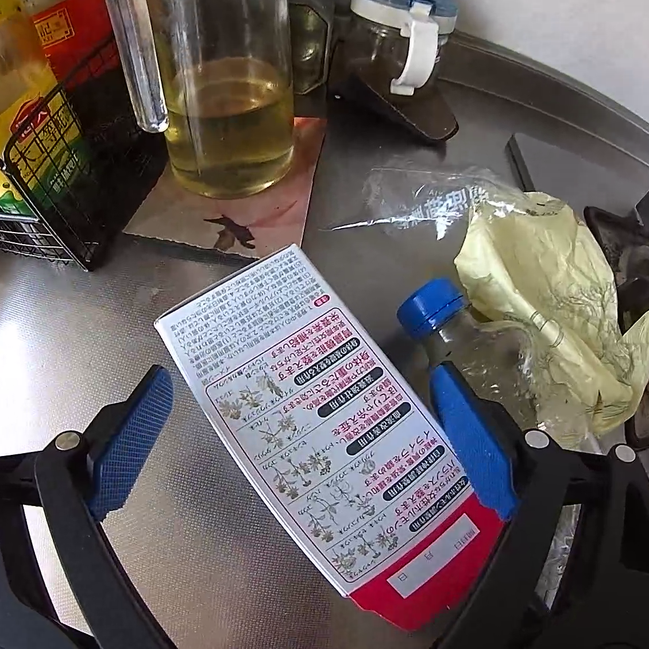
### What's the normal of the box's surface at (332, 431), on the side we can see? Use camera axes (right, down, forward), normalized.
x=0.10, y=-0.37, z=-0.92

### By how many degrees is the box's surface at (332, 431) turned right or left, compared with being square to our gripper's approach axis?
3° right

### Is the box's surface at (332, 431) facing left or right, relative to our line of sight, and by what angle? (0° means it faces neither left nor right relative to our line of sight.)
7° right

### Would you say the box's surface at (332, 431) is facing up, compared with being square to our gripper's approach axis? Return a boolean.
True

